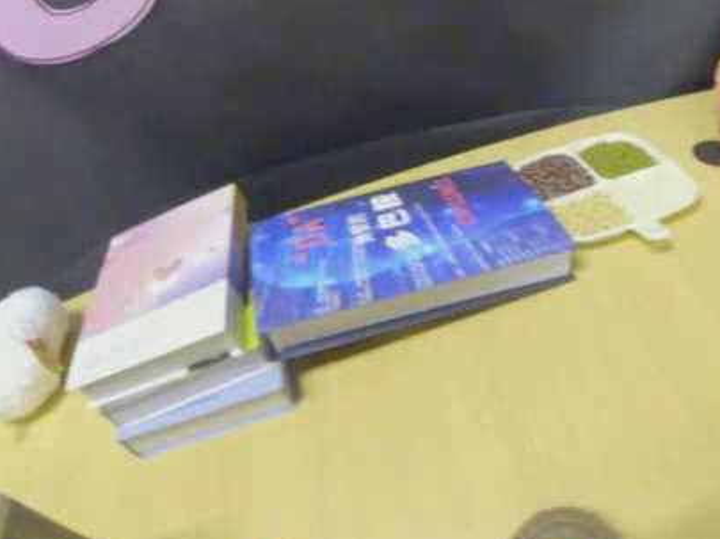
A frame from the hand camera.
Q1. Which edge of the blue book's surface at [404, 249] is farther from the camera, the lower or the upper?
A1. Upper

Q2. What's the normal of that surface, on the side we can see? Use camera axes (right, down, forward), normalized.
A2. x=-0.21, y=-0.76, z=-0.61

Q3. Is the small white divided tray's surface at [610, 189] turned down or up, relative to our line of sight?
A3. Up

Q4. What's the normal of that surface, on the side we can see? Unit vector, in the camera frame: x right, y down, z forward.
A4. x=-0.31, y=-0.75, z=-0.58

